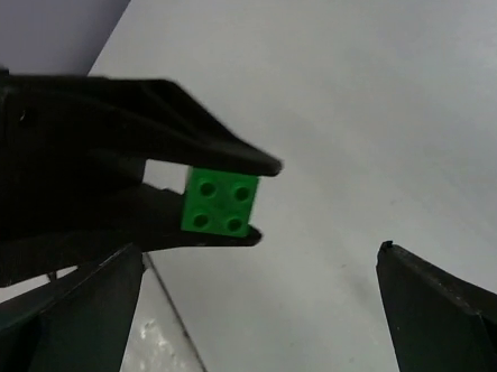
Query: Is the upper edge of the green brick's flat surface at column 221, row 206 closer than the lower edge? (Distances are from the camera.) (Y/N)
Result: Y
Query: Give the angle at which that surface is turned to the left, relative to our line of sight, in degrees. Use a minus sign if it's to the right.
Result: -8
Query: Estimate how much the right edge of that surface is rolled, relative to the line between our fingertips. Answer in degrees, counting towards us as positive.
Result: -12
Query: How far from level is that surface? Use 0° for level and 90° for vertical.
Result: 58 degrees.
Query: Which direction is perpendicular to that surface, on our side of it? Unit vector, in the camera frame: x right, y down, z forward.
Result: [0.18, 0.37, -0.91]
